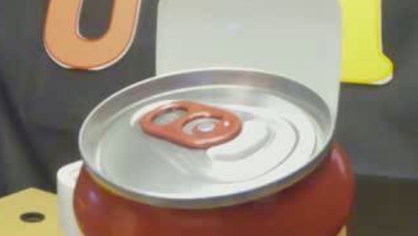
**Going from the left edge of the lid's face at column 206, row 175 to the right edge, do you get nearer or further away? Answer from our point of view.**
Nearer.

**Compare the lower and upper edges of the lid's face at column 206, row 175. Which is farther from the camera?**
Upper.

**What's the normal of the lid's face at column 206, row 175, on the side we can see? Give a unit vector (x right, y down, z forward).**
[-0.10, -0.79, -0.61]

